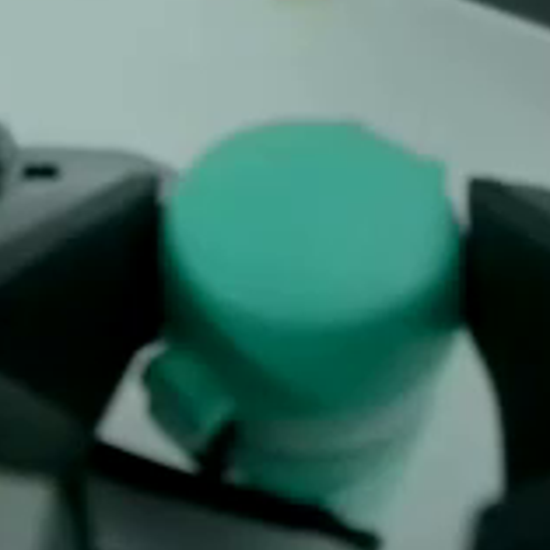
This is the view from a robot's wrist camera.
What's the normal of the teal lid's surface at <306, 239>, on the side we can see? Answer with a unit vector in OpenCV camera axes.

x=-0.03, y=-0.29, z=-0.96

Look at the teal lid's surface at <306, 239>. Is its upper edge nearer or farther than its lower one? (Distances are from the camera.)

farther

